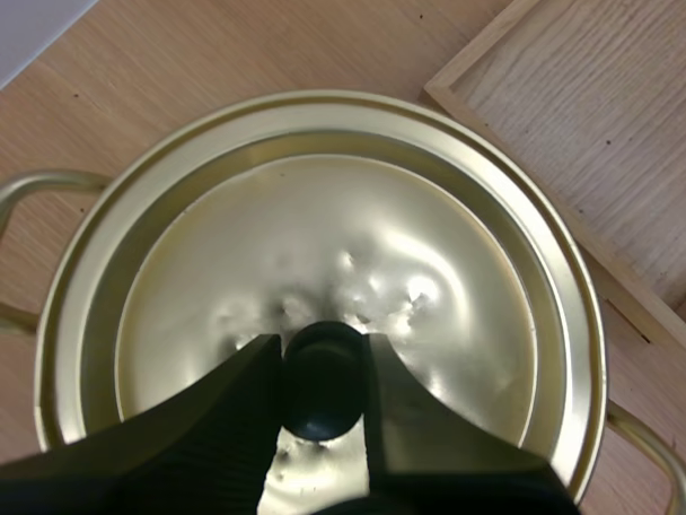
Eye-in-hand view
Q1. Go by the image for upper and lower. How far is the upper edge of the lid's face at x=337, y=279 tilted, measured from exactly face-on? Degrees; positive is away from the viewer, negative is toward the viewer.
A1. -4

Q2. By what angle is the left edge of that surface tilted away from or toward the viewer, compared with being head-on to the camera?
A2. Away by 4°

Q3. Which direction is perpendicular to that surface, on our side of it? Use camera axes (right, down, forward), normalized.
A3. (-0.06, 0.02, -1.00)

